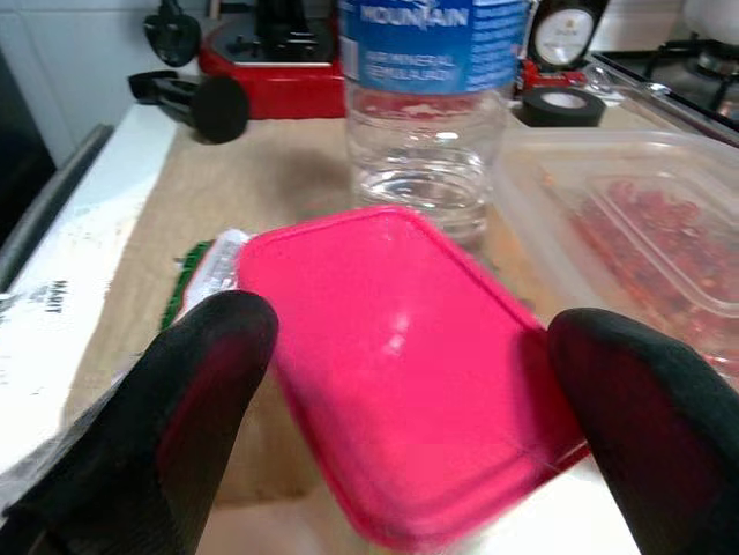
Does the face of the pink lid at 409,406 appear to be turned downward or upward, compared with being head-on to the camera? Up
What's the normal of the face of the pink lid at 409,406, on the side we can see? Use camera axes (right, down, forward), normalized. x=-0.06, y=-0.71, z=-0.70
